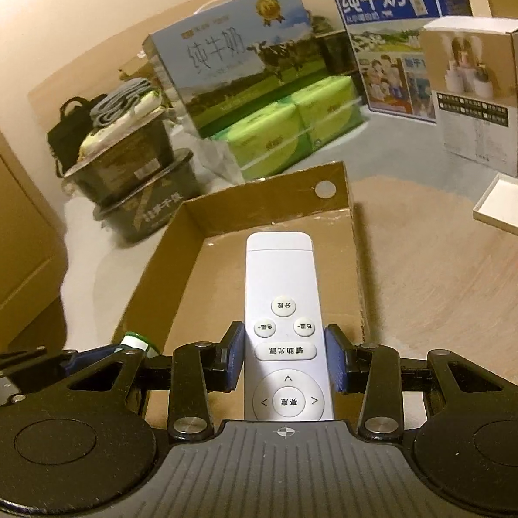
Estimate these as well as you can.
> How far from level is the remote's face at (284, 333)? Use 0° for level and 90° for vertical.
20°
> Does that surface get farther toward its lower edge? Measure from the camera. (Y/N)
N
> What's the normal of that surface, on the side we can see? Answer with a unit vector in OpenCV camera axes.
[-0.07, -0.64, -0.77]
